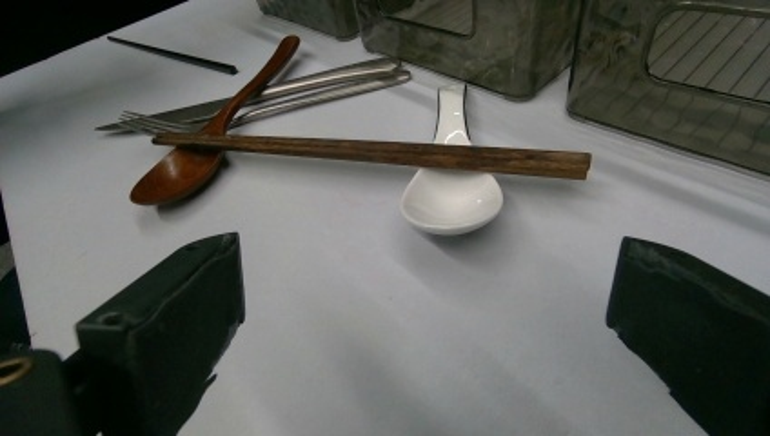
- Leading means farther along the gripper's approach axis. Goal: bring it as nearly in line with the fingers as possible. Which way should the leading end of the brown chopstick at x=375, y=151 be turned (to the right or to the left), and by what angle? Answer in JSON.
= {"turn": "right", "degrees": 66}
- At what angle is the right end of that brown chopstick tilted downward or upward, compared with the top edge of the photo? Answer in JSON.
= {"direction": "down", "degrees": 4}
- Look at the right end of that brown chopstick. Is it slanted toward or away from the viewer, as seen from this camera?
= Toward.
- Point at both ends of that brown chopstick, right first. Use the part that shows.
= x=589, y=166 and x=153, y=137
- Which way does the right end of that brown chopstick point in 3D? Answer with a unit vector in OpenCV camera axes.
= [0.91, 0.12, -0.39]
